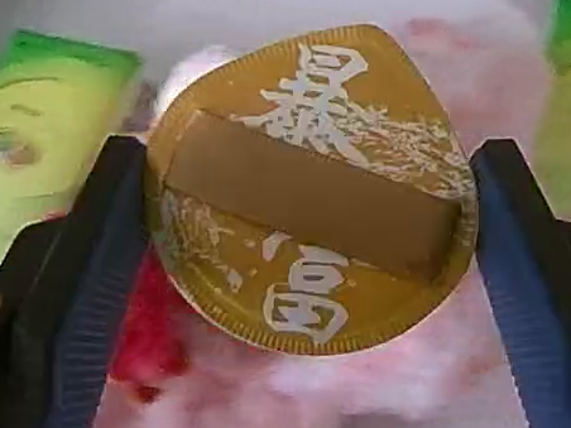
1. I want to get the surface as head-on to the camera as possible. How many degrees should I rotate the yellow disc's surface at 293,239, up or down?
Turn it 6° up
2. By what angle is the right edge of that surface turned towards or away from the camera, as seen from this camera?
6° towards
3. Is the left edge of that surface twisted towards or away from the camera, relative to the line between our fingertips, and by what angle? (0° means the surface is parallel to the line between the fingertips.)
5° away
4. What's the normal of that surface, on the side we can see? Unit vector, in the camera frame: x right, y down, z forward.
x=-0.11, y=0.07, z=-0.99
